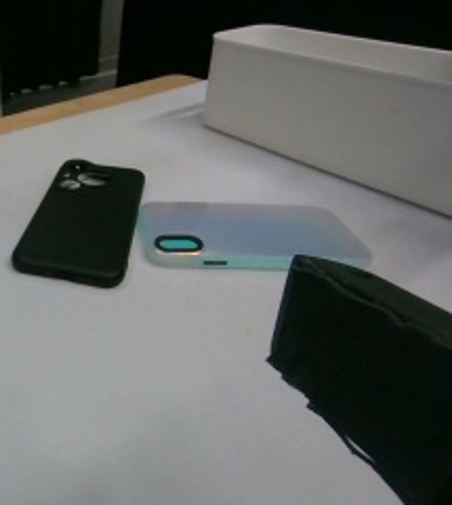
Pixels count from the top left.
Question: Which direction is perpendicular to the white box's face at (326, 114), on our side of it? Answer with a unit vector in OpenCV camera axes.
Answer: x=-0.61, y=0.37, z=-0.70

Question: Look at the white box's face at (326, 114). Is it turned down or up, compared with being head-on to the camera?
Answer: down

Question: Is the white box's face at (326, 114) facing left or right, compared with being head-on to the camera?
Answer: left

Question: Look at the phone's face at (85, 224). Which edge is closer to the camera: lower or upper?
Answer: lower

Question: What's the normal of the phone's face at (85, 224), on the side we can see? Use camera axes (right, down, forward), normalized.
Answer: x=0.24, y=-0.80, z=-0.55

